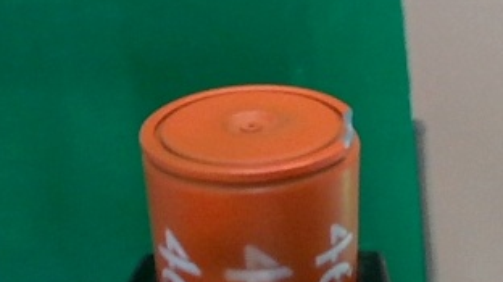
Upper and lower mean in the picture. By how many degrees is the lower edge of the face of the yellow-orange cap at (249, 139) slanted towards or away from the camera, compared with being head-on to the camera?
Towards the camera by 65 degrees.
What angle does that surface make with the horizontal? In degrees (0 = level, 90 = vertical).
76 degrees.
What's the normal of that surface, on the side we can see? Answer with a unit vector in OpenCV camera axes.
(-0.06, -0.90, -0.43)
